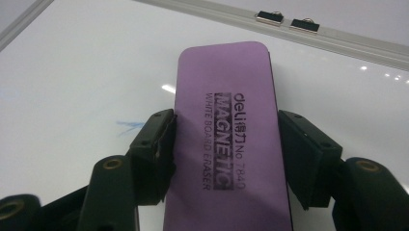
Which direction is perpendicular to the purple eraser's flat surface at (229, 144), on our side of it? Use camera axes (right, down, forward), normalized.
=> x=-0.16, y=-0.34, z=-0.93
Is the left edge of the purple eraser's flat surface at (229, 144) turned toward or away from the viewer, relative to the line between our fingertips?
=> Away.
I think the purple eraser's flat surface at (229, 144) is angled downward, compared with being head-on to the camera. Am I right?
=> No.
